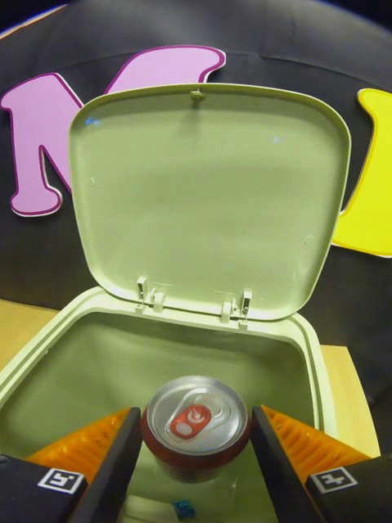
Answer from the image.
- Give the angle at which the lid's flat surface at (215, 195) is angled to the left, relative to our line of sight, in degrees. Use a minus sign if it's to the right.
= 10
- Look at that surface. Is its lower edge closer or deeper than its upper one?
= Deeper
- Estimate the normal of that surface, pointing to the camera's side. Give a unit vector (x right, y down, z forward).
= [-0.24, 0.46, -0.85]
